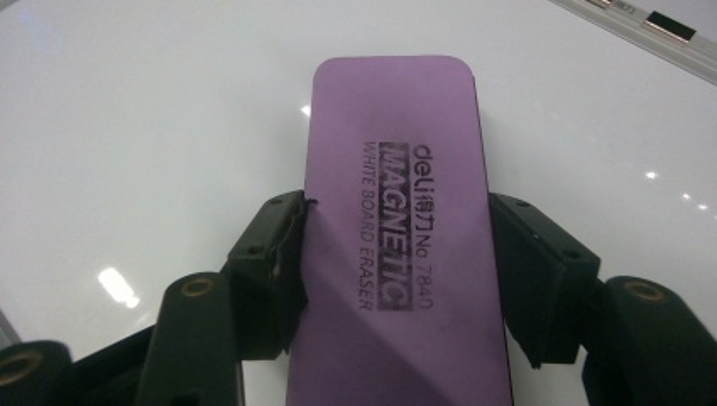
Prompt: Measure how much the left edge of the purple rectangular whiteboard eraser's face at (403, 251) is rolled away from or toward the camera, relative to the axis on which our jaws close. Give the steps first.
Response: Normal (right, down, forward): (-0.05, -0.34, -0.94)
Line between the fingertips: (1.00, 0.01, 0.01)
Result: 3 degrees away

